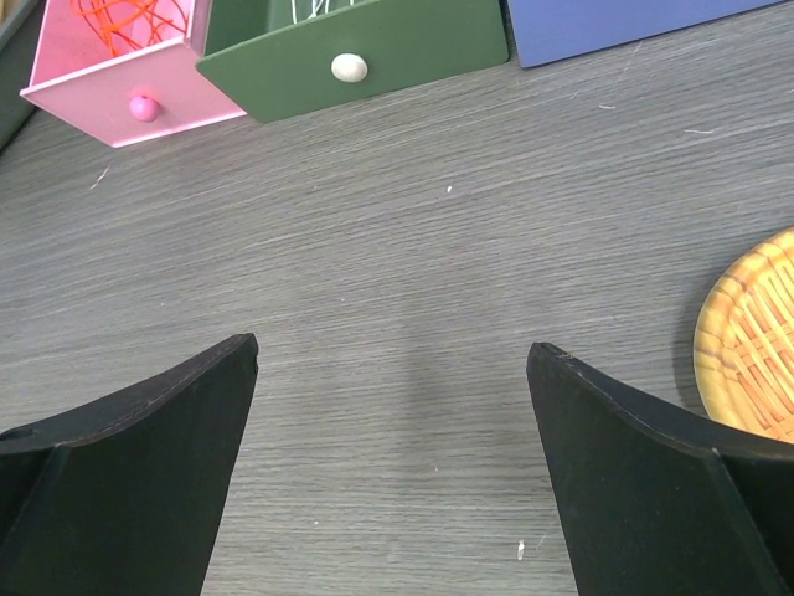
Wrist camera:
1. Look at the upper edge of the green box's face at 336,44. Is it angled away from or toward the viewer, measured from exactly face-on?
toward
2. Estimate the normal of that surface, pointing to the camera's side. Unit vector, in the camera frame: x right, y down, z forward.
[0.00, 0.97, -0.25]
